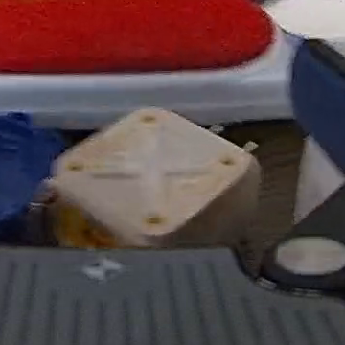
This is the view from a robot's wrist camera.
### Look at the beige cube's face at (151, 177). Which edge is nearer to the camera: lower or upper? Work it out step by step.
Normal (right, down, forward): [0.01, -0.72, -0.69]
Result: The lower edge.

